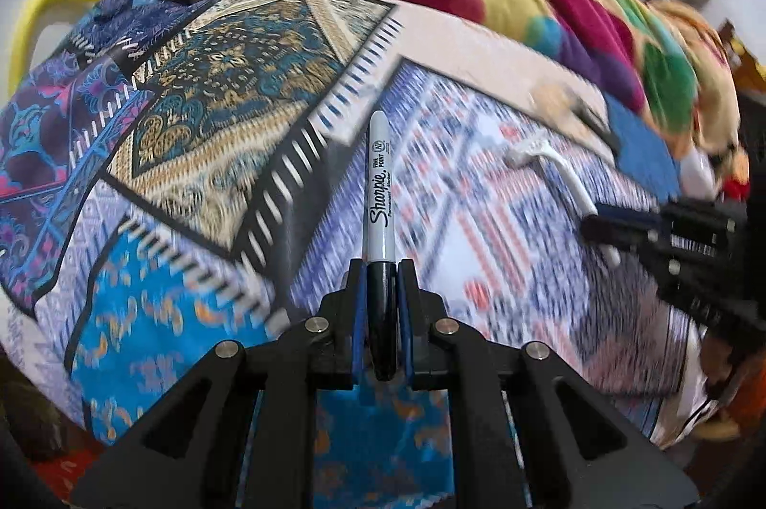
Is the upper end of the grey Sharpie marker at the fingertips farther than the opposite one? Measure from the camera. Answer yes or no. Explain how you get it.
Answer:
Ends: upper (378, 110); lower (383, 380)
Axis, lower to upper (right, down, forward): (-0.02, -0.94, 0.33)
Result: Yes.
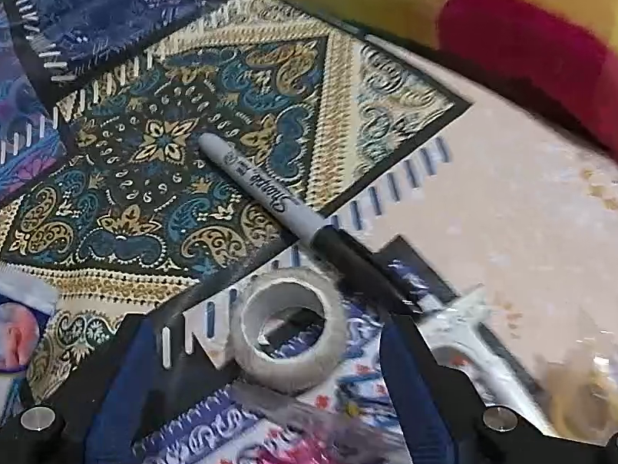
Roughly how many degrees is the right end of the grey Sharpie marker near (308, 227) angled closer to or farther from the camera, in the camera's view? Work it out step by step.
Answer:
Ends: right (417, 318); left (198, 136)
Axis, left to right (right, down, forward): (0.68, 0.57, -0.46)
Result: Closer to the camera by 30 degrees.
